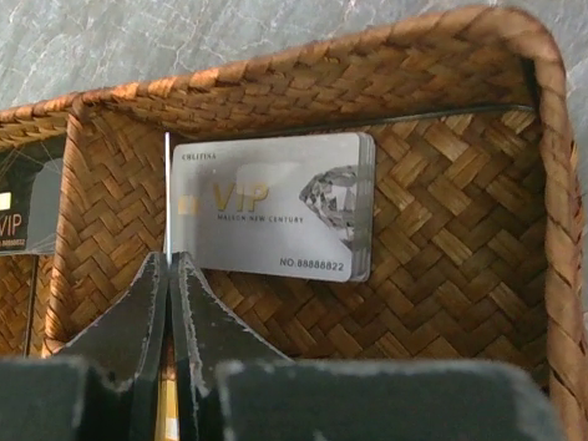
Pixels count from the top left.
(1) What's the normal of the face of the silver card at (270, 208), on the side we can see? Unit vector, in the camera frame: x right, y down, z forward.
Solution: (-0.41, -0.13, -0.90)
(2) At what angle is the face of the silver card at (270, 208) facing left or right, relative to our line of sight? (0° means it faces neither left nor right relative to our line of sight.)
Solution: Left by 27 degrees.
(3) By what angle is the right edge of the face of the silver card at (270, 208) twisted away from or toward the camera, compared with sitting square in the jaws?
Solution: Toward the camera by 36 degrees.
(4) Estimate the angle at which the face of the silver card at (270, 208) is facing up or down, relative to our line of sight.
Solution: Up by 9 degrees.
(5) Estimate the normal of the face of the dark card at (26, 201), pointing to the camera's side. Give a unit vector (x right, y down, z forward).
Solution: (-0.43, -0.13, -0.89)
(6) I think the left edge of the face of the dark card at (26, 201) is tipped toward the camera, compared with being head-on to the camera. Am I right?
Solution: No.
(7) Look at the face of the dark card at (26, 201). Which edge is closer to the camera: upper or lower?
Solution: The lower edge.
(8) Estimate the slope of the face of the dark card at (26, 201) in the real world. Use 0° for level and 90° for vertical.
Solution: 1 degree.
